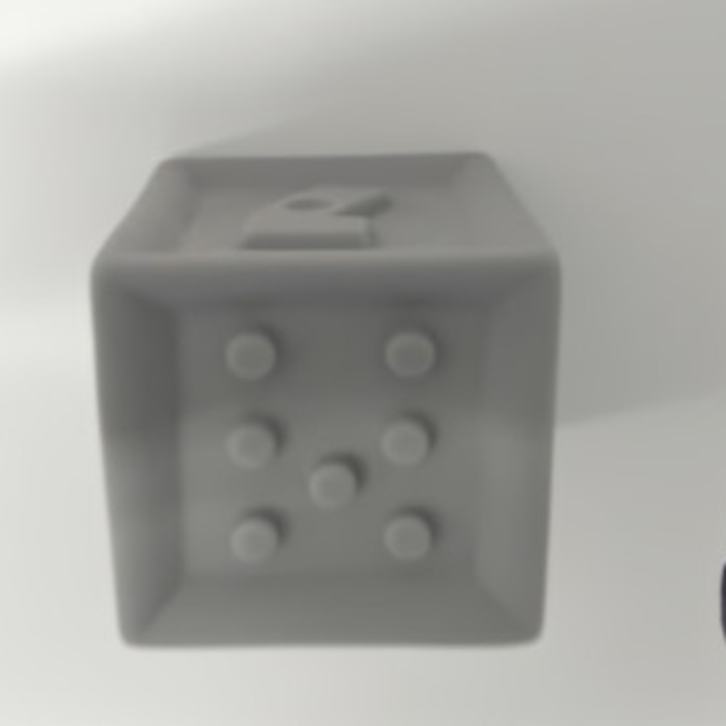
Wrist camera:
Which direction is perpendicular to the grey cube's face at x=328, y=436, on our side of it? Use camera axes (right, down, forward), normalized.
[0.05, 0.43, -0.90]

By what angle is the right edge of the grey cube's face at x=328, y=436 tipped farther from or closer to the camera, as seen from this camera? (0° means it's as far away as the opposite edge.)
1° farther from the camera

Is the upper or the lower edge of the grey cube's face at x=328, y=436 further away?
the lower edge

